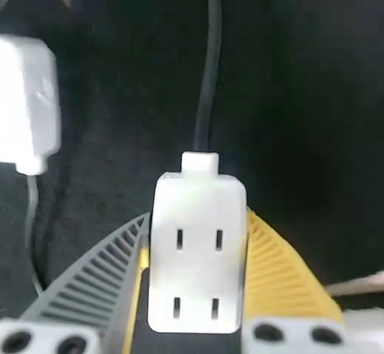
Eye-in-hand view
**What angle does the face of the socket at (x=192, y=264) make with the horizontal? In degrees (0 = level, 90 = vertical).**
8 degrees.

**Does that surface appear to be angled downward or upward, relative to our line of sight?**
Down.

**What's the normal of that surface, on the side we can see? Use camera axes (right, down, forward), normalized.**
(-0.02, 0.13, -0.99)

